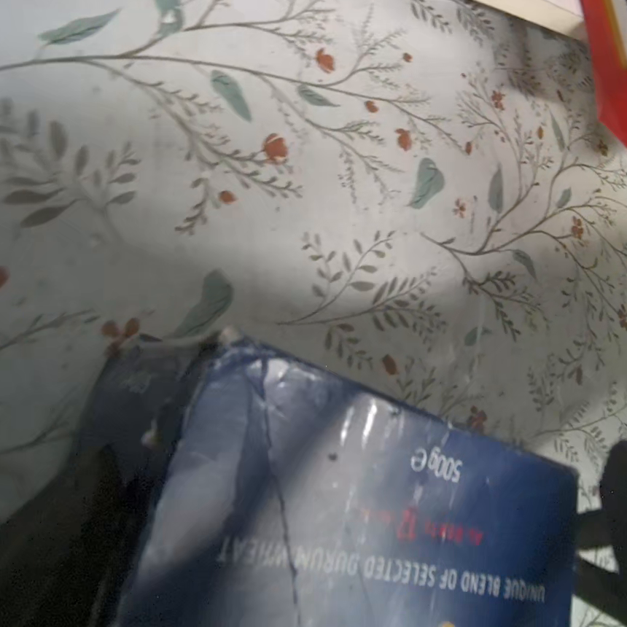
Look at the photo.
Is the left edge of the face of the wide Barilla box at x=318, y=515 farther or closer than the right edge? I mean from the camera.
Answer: closer
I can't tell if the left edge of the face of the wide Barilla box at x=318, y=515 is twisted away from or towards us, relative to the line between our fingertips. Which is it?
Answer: towards
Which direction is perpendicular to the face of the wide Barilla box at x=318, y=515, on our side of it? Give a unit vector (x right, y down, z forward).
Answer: [0.57, 0.05, -0.82]
